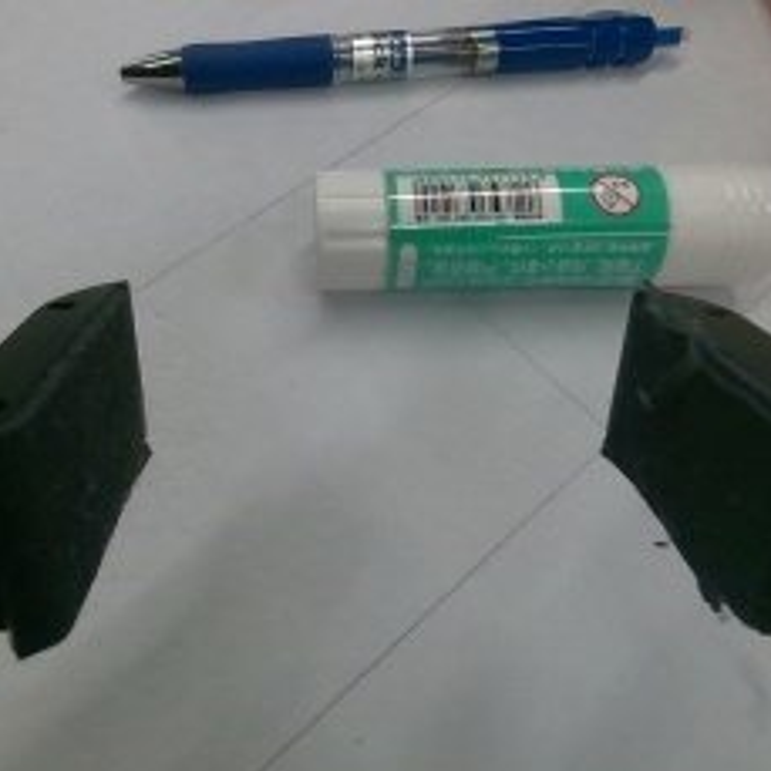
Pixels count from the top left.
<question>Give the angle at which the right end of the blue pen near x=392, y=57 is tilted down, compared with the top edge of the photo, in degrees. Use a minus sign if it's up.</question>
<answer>-3</answer>
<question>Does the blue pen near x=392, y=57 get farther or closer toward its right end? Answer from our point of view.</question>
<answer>farther</answer>
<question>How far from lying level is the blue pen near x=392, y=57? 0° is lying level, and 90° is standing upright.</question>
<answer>1°</answer>
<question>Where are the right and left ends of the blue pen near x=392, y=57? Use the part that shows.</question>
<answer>x=679, y=42 and x=122, y=73</answer>
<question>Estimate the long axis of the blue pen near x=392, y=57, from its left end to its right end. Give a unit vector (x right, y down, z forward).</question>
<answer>(0.99, -0.09, 0.15)</answer>
